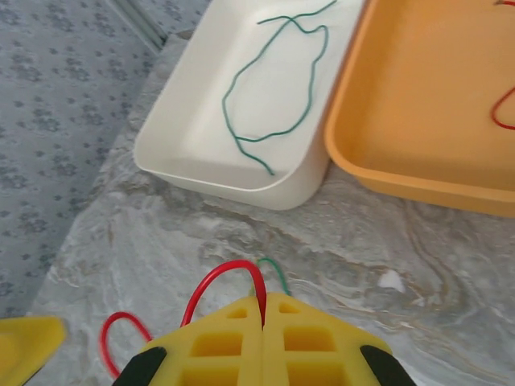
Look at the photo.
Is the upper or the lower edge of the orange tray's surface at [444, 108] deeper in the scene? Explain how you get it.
Normal (right, down, forward): [-0.45, -0.40, -0.80]
Result: Upper
